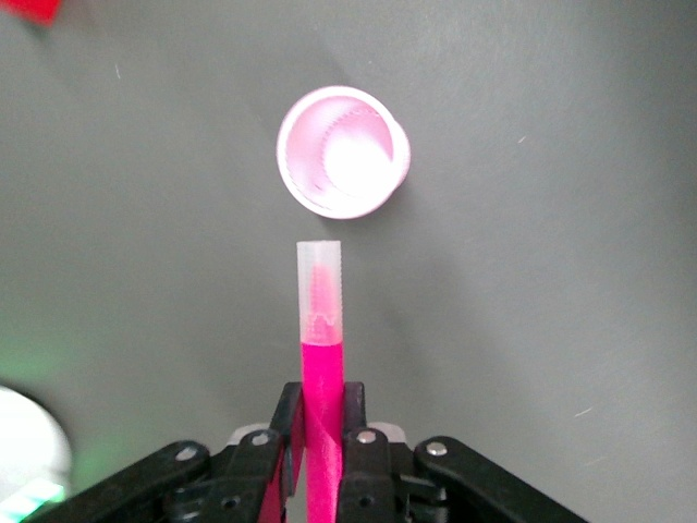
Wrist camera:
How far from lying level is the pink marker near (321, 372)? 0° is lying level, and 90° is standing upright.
18 degrees

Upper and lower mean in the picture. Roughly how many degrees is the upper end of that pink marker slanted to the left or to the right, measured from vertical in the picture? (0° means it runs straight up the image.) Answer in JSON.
{"direction": "left", "degrees": 1}

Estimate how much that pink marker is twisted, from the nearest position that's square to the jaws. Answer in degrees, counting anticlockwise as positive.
1

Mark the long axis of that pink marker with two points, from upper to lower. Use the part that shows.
(318, 241) and (325, 522)

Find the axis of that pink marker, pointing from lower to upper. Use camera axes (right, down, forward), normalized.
[-0.03, -1.00, 0.09]

